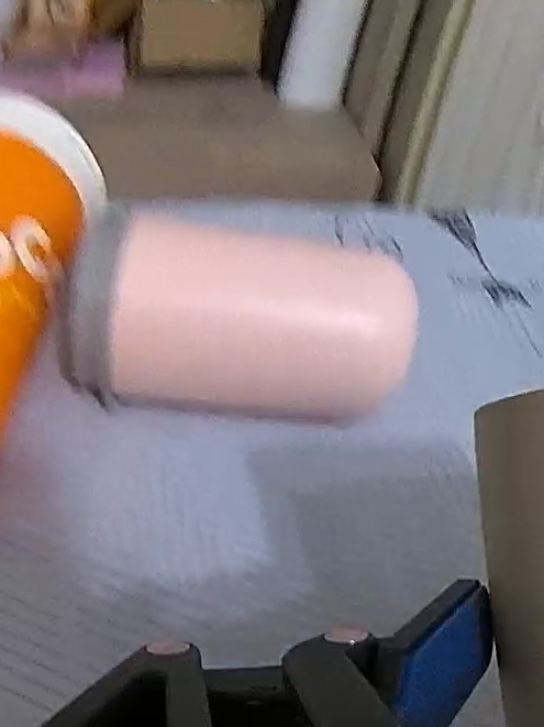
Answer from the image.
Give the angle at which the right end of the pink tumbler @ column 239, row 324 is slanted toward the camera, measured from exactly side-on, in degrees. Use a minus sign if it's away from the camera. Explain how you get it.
Ends: right column 414, row 354; left column 67, row 294
Axis, left to right (right, down, forward): (0.98, 0.15, 0.15)
Result: -6
